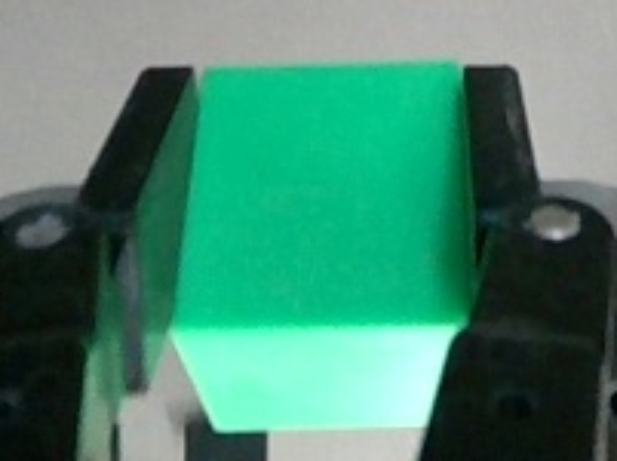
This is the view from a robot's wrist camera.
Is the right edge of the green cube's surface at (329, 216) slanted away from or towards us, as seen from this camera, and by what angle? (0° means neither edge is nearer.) towards by 8 degrees
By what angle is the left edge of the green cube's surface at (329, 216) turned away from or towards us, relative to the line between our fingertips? away by 3 degrees
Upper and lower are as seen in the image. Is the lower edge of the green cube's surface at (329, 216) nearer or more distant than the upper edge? nearer
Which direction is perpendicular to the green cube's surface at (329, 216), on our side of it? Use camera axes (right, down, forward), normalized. [-0.13, -0.51, -0.85]
